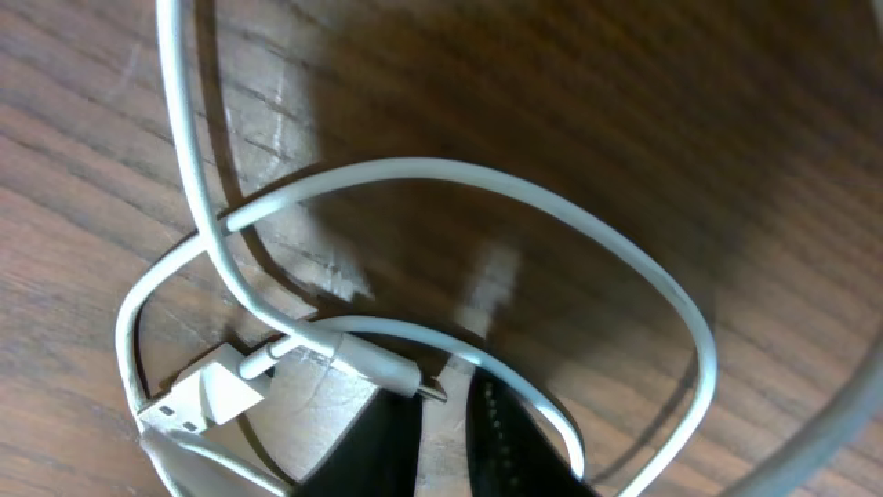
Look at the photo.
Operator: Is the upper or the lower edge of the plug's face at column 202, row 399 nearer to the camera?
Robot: The upper edge.
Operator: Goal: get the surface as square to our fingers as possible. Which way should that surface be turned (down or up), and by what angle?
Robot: Turn it 5° up.
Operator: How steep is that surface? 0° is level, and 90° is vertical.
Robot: 1°.
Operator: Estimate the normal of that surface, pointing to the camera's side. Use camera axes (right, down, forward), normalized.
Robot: [-0.06, 0.52, -0.85]
